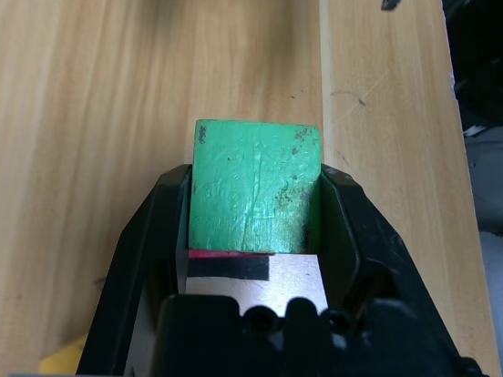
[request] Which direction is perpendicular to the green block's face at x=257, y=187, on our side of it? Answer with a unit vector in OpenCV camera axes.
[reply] [0.14, -0.16, -0.98]
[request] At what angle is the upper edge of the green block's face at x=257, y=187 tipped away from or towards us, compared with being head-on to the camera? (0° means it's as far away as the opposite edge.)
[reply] 9° away from us
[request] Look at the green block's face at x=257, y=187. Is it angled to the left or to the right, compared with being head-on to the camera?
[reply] To the right
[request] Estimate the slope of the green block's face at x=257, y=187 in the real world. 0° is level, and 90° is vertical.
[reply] 5°
